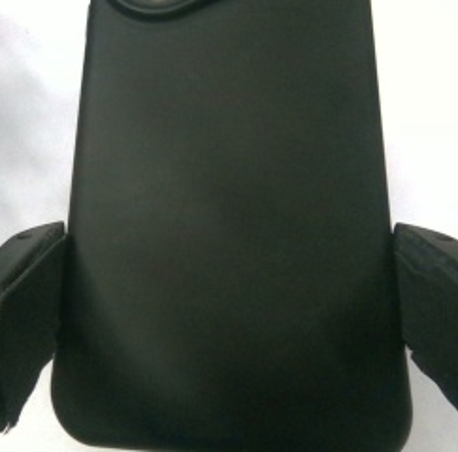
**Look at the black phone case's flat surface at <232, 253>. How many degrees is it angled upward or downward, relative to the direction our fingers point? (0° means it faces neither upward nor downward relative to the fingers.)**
27 degrees upward

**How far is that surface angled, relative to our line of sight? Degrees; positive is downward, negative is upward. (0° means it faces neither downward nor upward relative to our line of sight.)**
-6

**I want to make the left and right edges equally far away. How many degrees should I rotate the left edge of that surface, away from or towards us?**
turn it 3 degrees away from us

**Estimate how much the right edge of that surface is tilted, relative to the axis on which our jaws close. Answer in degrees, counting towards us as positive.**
4

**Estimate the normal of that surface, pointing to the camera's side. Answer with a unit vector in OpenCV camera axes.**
(0.05, -0.16, -0.99)

